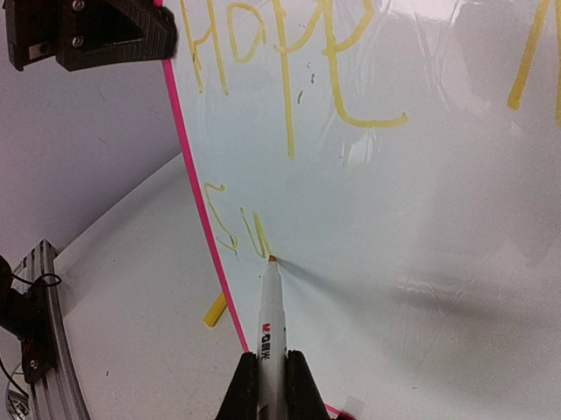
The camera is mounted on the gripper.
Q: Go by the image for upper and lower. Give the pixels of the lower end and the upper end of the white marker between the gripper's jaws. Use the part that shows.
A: 271,419 and 273,255
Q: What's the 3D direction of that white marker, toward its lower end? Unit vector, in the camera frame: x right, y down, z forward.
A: [0.01, 0.44, -0.90]
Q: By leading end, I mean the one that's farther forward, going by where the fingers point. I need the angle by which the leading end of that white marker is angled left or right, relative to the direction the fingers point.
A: 0 degrees.
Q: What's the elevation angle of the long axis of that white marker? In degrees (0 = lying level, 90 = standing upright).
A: 18 degrees.
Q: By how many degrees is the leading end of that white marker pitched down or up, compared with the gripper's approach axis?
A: Down by 1 degree.
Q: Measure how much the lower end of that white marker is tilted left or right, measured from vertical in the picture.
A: Left by 1 degree.
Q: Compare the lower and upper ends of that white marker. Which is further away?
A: The upper end.
